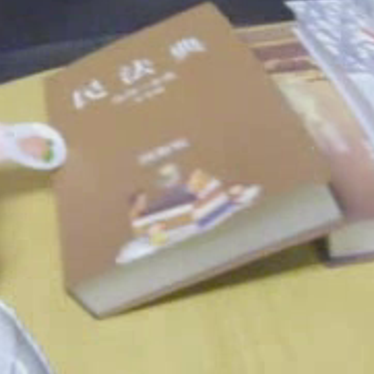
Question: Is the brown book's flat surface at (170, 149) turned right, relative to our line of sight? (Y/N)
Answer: N

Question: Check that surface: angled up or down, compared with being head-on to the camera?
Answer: Up.

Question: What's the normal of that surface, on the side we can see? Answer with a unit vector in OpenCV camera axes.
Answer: x=-0.43, y=-0.63, z=-0.65

